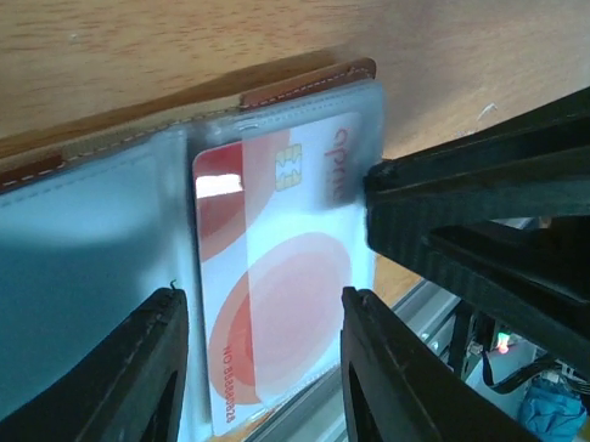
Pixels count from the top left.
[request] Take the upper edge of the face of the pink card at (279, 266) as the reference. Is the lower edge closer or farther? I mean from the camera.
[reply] Farther.
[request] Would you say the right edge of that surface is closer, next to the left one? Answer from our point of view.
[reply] Nope.
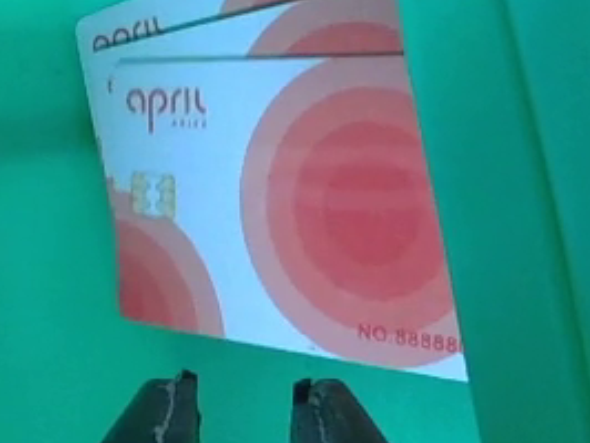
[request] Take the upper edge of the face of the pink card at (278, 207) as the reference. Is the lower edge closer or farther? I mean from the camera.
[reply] Farther.
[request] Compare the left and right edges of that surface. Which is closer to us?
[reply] Right.
